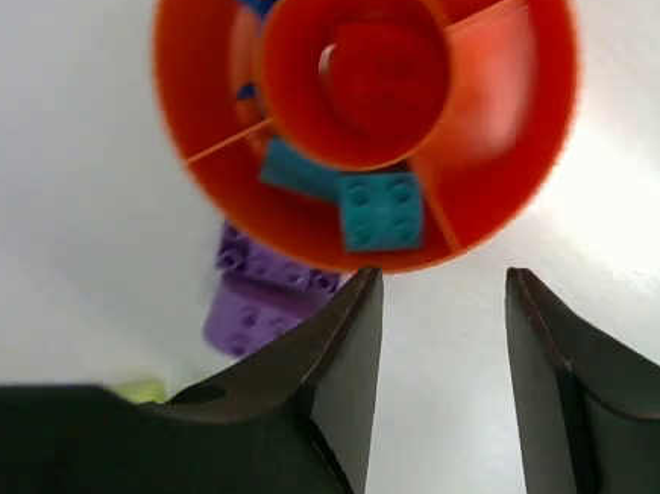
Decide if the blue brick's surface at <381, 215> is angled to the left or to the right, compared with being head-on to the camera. To the left
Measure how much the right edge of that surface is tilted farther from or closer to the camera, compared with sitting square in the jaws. 3° closer to the camera
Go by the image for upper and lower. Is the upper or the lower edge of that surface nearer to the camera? The upper edge
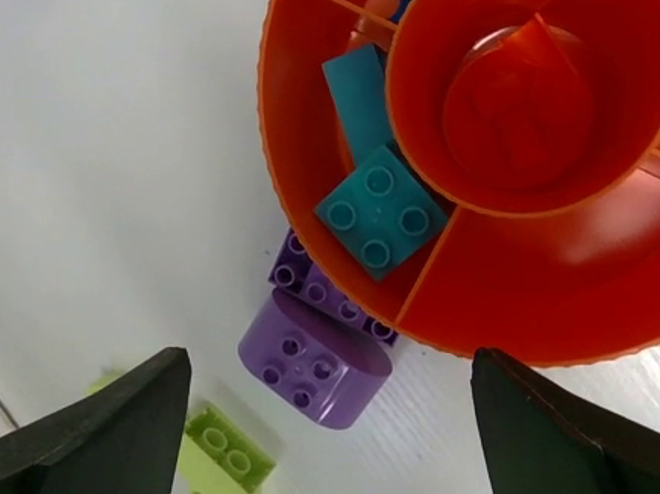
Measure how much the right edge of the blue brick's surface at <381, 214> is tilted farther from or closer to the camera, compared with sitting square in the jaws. 14° closer to the camera
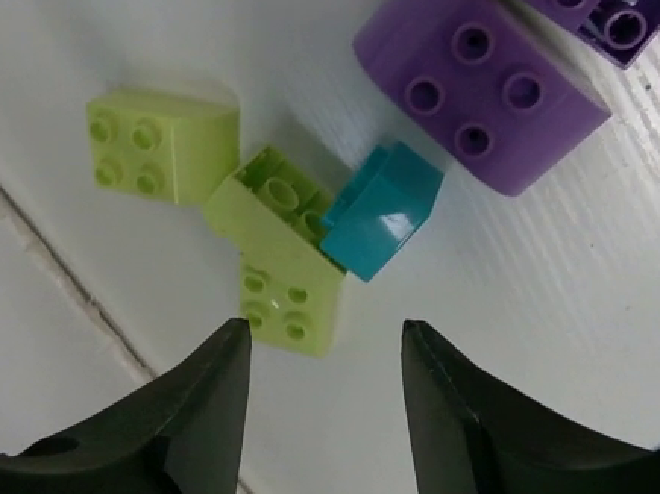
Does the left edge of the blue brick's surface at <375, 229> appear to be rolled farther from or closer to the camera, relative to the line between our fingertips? Farther from the camera
